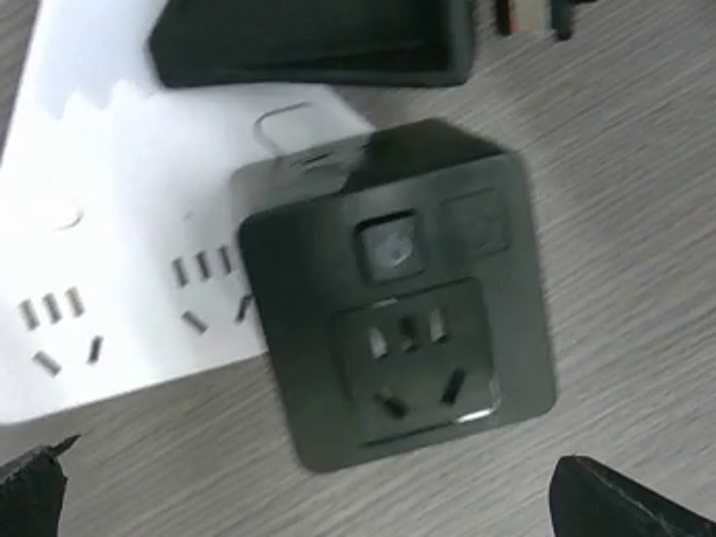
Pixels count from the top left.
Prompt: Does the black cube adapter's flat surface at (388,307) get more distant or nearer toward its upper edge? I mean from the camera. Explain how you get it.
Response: Normal (right, down, forward): [0.09, 0.19, -0.98]
Result: Nearer

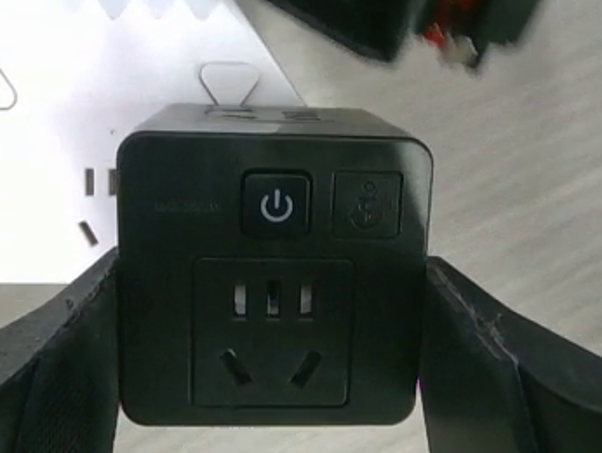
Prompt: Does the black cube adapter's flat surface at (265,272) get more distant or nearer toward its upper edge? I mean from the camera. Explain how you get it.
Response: Normal (right, down, forward): [0.06, 0.26, -0.96]
Result: Nearer

